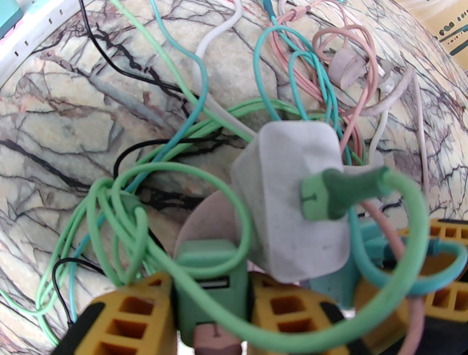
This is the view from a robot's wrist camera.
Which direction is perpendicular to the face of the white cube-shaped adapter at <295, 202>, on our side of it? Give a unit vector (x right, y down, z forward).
(0.14, -0.14, -0.98)
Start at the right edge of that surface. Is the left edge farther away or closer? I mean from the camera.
Closer.
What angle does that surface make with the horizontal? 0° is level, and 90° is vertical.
4°.
